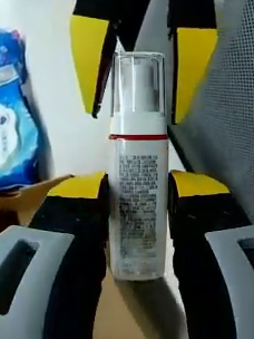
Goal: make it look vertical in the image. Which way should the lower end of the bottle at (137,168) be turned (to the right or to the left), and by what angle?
Turn it right by 1 degree.

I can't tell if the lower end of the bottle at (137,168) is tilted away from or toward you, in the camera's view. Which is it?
Away.

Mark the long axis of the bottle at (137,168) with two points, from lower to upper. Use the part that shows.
(136,280) and (138,52)

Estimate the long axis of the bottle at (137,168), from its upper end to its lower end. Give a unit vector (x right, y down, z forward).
x=-0.01, y=0.99, z=0.12

